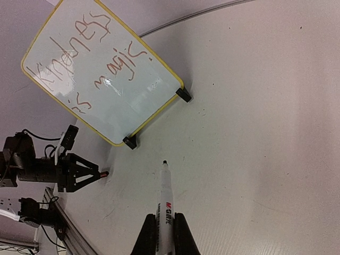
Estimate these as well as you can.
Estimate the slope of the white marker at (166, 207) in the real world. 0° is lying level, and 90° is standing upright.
30 deg
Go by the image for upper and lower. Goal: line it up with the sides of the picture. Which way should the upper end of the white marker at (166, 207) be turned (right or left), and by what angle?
turn it left by 1 deg
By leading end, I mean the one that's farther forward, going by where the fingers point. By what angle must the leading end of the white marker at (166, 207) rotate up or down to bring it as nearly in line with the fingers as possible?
turn it up by 3 deg
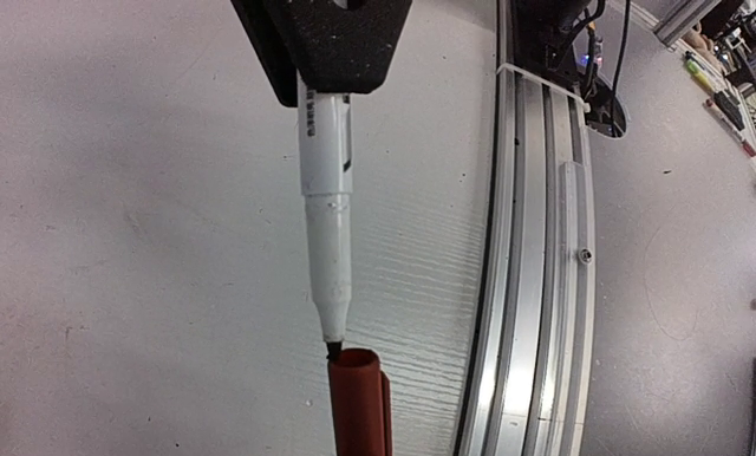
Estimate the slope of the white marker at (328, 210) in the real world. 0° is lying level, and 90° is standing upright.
28 deg
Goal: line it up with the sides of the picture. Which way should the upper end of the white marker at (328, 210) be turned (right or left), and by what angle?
turn it right by 2 deg
